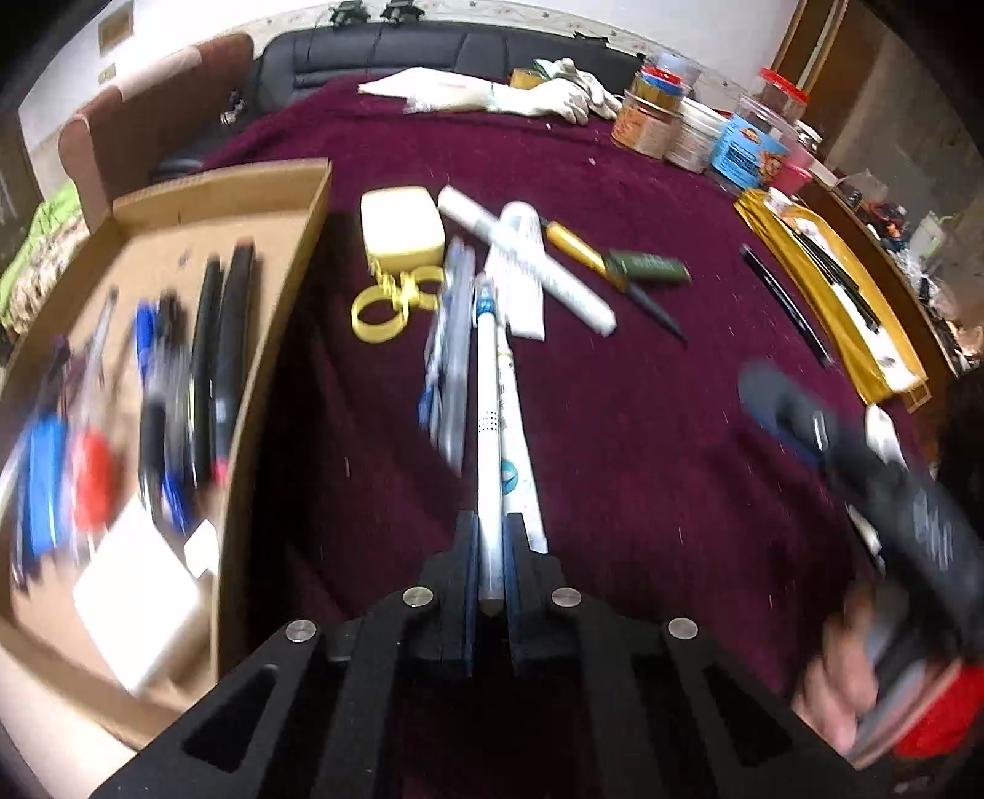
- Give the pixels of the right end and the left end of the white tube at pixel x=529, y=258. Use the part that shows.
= x=613, y=330 and x=439, y=193
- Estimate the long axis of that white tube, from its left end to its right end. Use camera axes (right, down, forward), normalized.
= [0.75, 0.66, -0.04]
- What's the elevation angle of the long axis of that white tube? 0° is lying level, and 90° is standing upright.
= 9 degrees
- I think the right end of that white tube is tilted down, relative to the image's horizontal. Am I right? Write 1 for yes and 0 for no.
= 1
